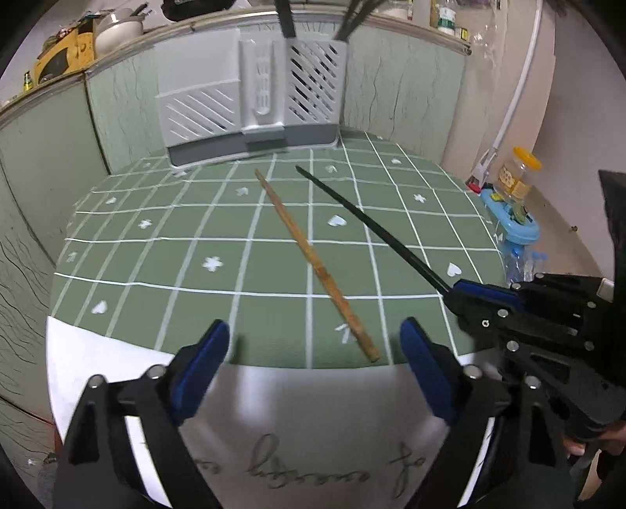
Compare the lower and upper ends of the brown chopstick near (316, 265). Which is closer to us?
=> lower
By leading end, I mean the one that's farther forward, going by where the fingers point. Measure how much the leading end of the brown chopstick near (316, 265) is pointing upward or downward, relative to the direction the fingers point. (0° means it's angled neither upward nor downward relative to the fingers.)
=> up by 34 degrees
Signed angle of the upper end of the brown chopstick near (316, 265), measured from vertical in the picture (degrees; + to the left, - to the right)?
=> 32
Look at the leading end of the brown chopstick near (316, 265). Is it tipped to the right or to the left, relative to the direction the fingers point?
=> left
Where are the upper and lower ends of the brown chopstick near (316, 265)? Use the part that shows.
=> (256, 169) and (377, 360)
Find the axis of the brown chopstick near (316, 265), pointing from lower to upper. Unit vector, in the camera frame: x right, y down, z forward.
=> (-0.43, -0.67, 0.60)
